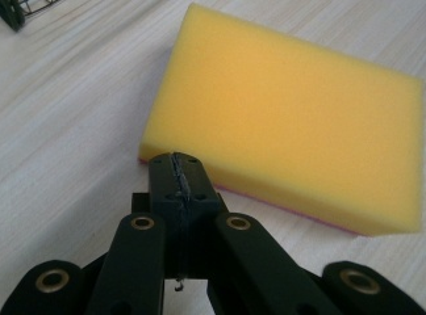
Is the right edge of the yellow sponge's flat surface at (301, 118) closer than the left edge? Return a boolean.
False

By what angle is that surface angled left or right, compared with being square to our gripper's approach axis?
Right by 4 degrees.

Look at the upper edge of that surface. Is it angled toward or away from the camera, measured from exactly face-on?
Away.

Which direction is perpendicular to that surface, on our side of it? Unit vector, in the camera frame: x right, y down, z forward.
x=0.27, y=-0.26, z=-0.93

